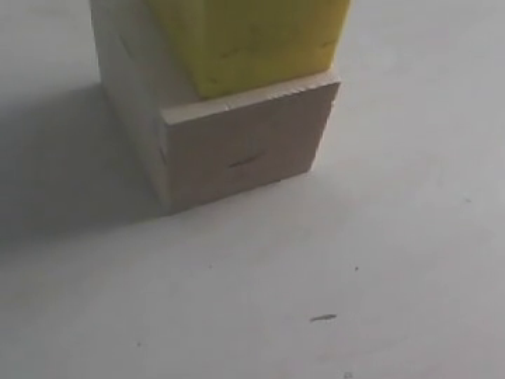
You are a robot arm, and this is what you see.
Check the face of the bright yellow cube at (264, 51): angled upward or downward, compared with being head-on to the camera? down
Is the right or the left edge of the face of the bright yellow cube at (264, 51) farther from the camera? the right edge
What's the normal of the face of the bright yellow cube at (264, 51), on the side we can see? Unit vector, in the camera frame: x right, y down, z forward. x=0.39, y=0.82, z=-0.42
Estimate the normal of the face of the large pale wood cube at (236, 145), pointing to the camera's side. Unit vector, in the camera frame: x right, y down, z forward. x=0.41, y=0.82, z=-0.40
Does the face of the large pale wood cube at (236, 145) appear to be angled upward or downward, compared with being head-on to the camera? down
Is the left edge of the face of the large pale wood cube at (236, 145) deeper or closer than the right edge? closer
